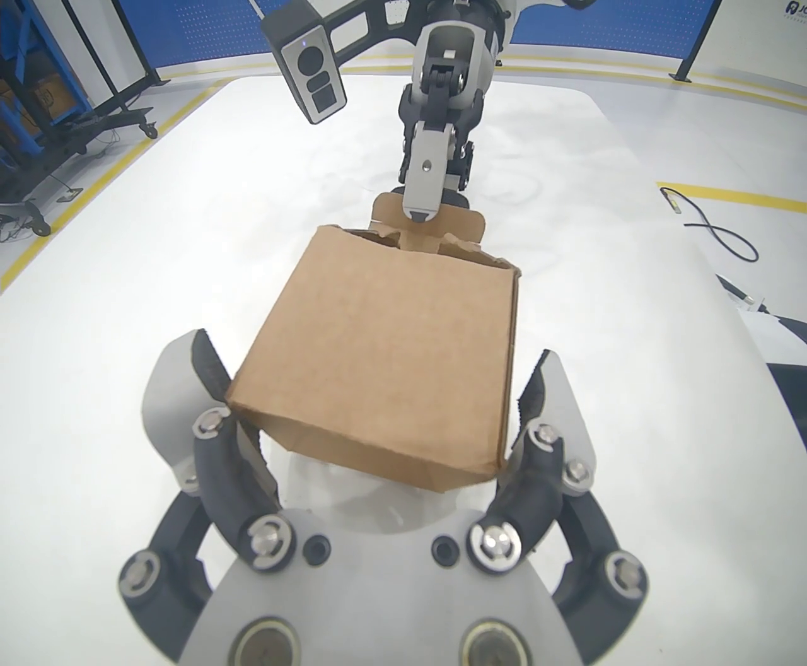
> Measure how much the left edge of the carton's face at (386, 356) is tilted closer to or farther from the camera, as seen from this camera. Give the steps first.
Normal (right, down, forward): (0.07, -0.53, -0.85)
Result: Closer by 1 degree
